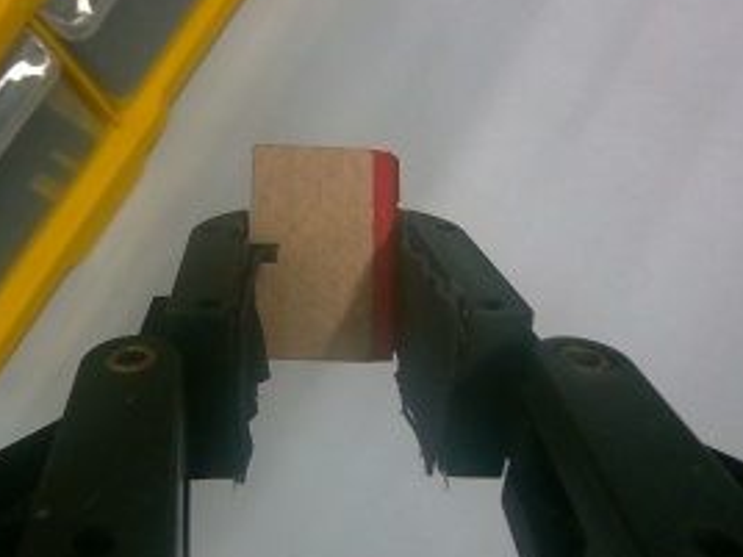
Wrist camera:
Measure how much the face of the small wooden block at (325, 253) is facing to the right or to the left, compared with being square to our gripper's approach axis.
0°.
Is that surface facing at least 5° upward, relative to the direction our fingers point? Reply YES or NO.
YES
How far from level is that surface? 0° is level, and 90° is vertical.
14°.
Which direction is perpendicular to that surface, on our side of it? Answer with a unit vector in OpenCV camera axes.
(0.17, 0.03, -0.98)
